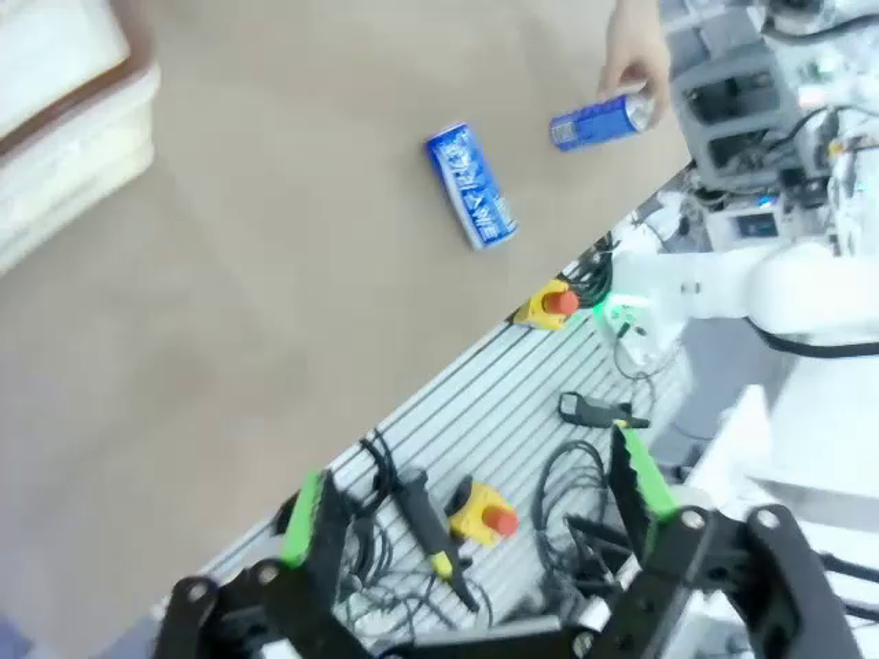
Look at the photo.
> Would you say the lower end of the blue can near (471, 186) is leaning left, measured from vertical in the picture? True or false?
False
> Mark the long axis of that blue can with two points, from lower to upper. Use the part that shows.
(495, 243) and (446, 129)
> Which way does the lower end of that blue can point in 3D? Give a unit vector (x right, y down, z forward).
x=0.40, y=0.86, z=0.32
